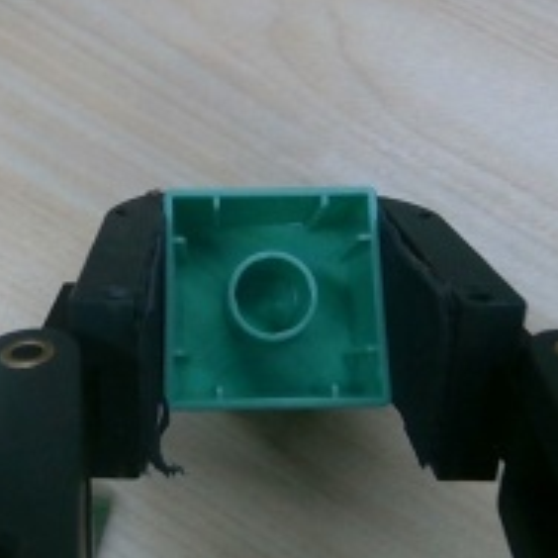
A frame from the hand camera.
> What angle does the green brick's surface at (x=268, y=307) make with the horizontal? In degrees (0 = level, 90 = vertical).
1°
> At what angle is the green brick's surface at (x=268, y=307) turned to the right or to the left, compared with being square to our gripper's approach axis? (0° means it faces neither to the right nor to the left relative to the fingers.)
3° to the left
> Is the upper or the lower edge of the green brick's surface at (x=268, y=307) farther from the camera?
the upper edge
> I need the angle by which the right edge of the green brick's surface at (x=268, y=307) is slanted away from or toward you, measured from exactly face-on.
3° away from me
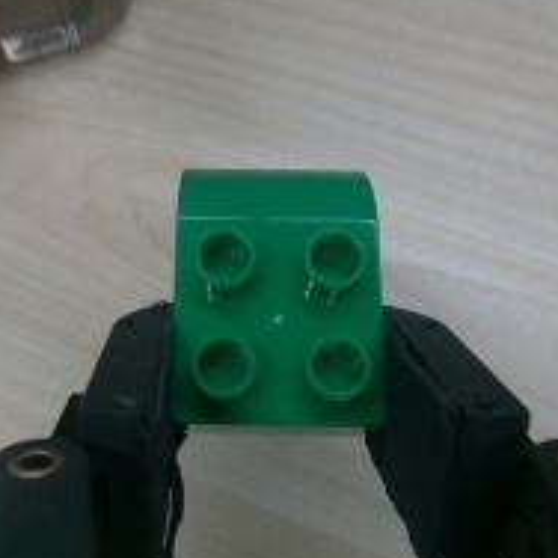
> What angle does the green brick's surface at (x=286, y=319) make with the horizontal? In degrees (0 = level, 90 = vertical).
10°
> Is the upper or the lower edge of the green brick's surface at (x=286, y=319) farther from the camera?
the upper edge
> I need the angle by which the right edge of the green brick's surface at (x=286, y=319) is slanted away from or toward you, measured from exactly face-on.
2° away from me
